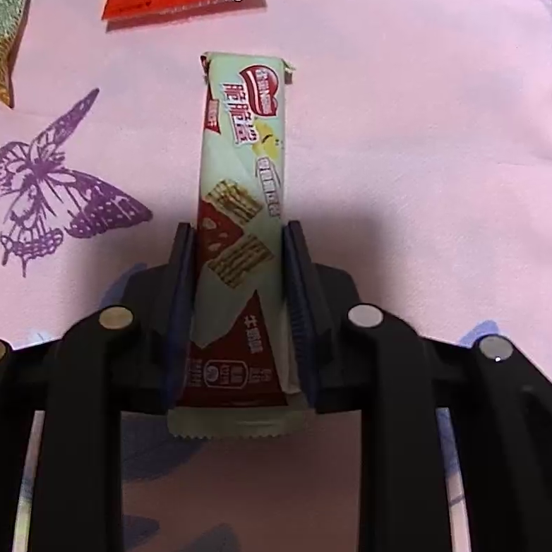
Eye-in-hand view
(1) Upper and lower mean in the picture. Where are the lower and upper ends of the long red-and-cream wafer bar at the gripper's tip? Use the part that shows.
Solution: 235,439 and 246,52
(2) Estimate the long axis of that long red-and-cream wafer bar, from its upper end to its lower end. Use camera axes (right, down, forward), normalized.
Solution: (-0.01, 1.00, -0.06)
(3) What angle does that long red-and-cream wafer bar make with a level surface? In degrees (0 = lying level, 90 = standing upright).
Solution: 3°.
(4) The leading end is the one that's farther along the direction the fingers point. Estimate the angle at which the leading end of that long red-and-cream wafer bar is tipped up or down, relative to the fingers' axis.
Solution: Up by 52°.
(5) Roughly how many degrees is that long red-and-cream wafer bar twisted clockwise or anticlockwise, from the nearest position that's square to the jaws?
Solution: Clockwise by 2°.
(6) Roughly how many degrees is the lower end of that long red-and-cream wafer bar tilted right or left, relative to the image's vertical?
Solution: Left by 2°.
